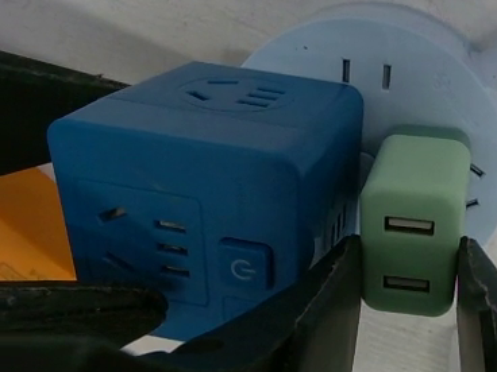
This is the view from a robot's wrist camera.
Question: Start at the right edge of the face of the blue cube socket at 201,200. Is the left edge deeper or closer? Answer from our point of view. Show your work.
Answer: Normal (right, down, forward): [-0.35, 0.36, -0.87]
Result: Deeper

